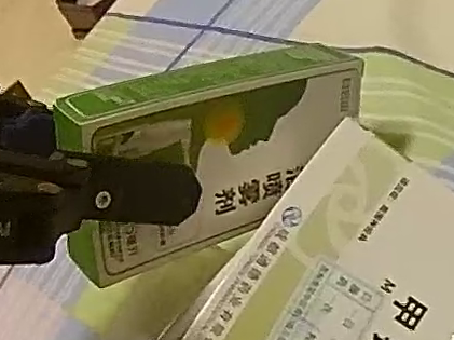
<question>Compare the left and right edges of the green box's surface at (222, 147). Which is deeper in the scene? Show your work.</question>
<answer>Normal (right, down, forward): [0.47, 0.26, -0.84]
Result: right</answer>
